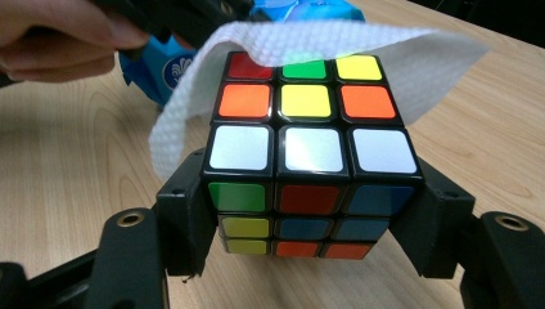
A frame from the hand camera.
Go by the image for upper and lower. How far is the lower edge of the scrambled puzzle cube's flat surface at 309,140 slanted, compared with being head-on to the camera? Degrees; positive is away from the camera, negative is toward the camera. -34
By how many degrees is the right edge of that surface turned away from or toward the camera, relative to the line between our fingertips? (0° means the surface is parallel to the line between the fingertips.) 0°.
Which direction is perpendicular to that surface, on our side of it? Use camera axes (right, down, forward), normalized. (0.01, -0.52, -0.86)
